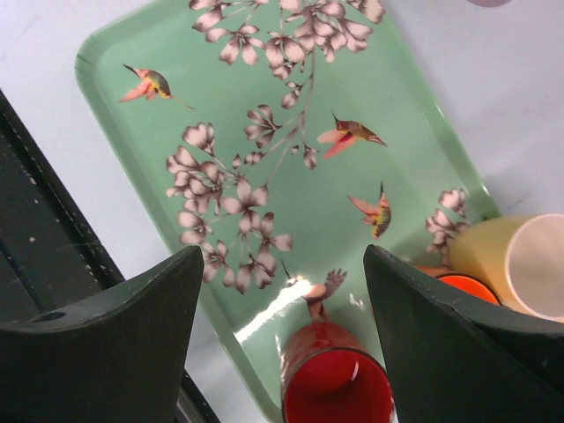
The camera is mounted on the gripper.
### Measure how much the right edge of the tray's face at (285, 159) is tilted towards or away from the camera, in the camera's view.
3 degrees away

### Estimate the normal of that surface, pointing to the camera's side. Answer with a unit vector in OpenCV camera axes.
(0.04, -0.05, -1.00)

